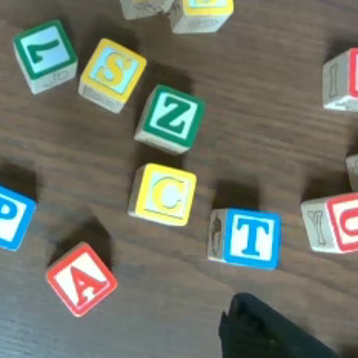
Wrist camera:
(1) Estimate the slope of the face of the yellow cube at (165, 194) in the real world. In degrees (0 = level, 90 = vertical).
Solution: 2 deg
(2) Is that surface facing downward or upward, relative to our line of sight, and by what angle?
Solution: up by 2 deg
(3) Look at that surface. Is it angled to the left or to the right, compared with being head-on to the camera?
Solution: right
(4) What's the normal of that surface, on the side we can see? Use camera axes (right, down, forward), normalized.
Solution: [0.22, -0.07, -0.97]
